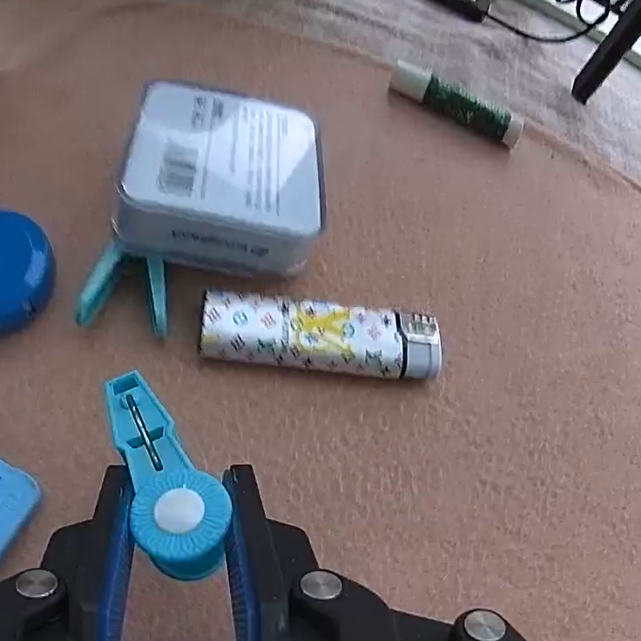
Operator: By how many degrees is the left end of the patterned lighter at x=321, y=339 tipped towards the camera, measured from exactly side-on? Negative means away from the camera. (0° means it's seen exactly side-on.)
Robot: 10
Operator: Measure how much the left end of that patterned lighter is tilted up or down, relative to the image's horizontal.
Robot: Up by 9 degrees
